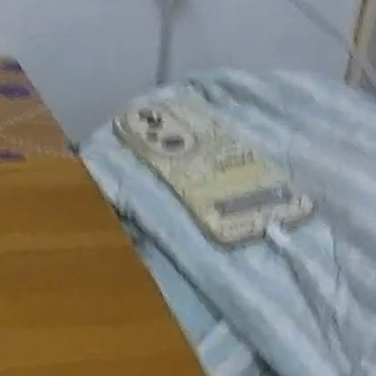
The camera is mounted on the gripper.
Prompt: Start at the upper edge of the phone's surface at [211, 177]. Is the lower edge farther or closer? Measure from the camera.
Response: closer

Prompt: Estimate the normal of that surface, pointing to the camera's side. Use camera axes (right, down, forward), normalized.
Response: [0.06, -0.80, -0.59]

